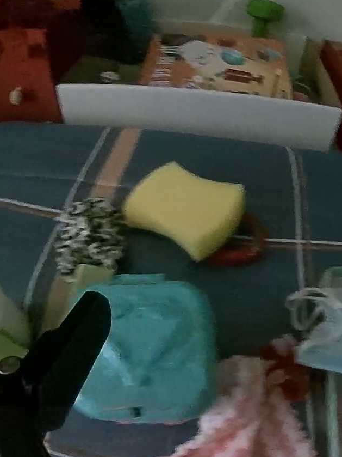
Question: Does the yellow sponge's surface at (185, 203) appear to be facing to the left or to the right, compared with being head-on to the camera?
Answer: To the left

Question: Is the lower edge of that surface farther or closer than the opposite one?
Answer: Closer

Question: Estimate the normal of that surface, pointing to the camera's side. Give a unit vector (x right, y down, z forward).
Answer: [-0.23, -0.61, -0.76]

